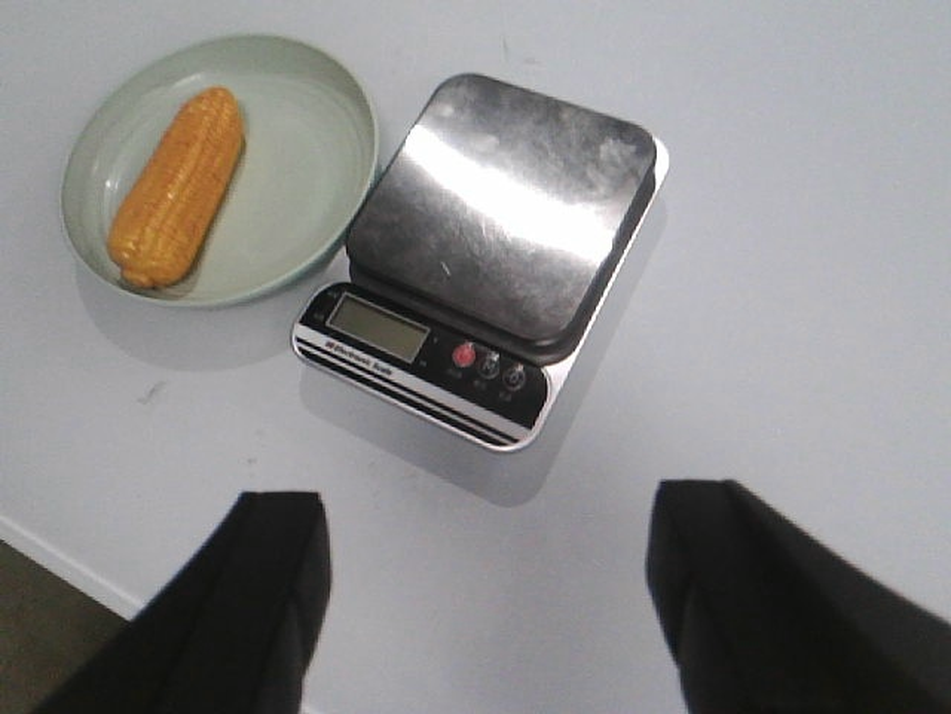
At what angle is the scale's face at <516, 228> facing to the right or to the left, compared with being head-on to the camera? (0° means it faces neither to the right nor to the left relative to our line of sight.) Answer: To the left by 4 degrees.
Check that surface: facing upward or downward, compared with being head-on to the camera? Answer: Upward.
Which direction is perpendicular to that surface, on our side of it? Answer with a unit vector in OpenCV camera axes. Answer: (-0.10, -0.38, -0.92)
